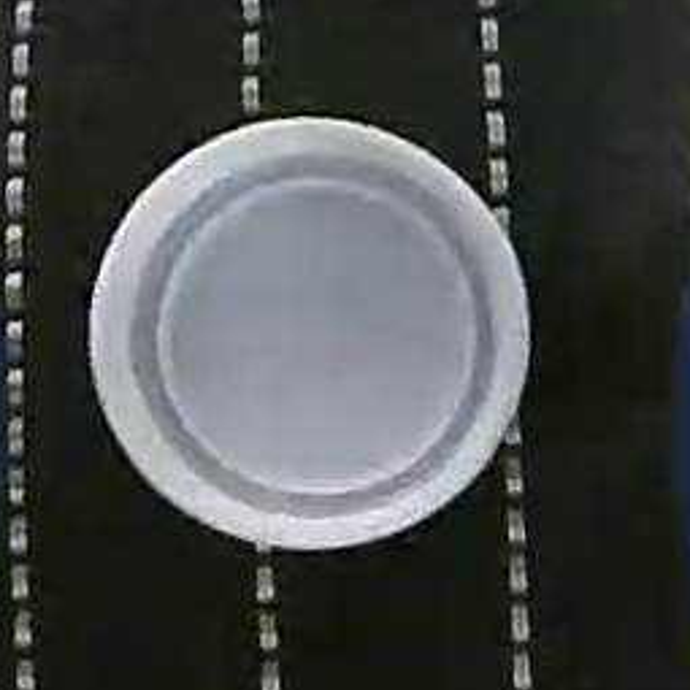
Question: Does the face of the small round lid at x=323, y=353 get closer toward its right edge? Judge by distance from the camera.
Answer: yes

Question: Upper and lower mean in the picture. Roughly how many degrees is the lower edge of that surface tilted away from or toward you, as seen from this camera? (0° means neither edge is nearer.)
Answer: 4 degrees away

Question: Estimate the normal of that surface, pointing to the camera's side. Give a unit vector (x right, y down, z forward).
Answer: x=-0.18, y=0.06, z=-0.98

